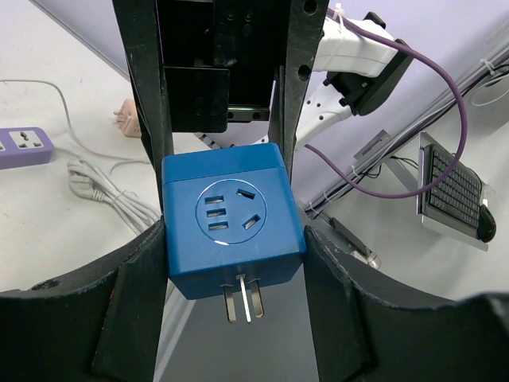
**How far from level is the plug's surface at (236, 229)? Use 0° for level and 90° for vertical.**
39 degrees

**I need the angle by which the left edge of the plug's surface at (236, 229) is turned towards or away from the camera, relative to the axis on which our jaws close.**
2 degrees towards

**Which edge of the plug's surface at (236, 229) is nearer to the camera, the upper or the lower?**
lower

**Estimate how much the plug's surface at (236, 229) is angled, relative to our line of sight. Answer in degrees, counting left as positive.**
0

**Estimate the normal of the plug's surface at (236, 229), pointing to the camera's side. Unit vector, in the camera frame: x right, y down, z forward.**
x=0.04, y=-0.49, z=-0.87

